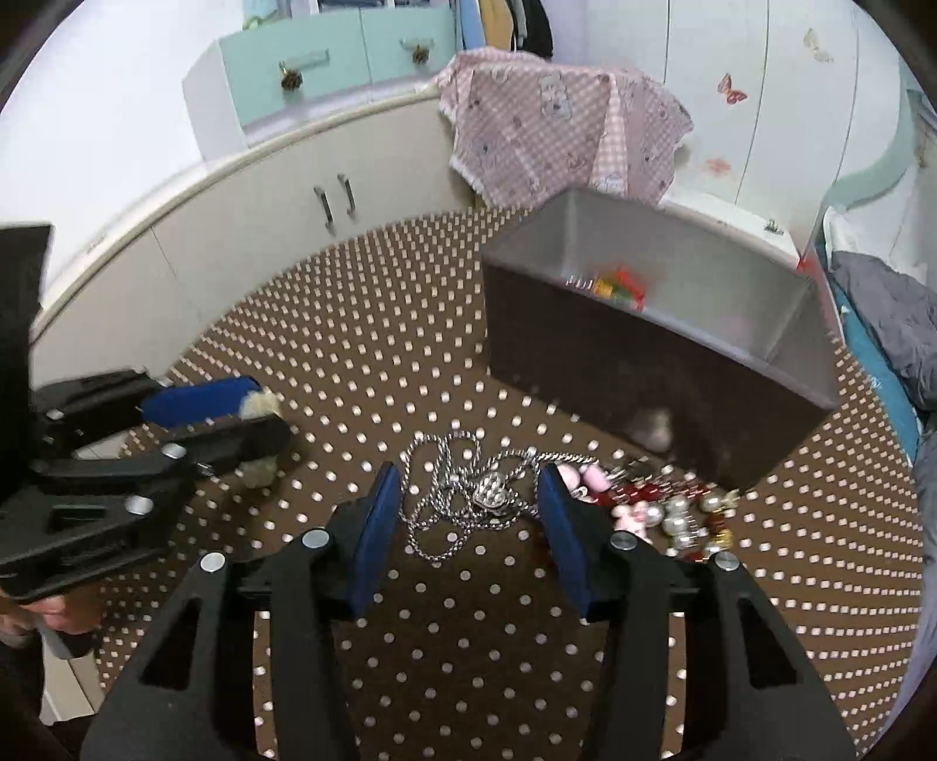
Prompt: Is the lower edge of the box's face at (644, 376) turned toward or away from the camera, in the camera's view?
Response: Away from the camera

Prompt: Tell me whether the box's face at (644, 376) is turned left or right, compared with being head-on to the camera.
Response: Left

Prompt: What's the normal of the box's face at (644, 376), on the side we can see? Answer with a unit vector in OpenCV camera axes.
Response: x=-0.58, y=0.66, z=-0.48

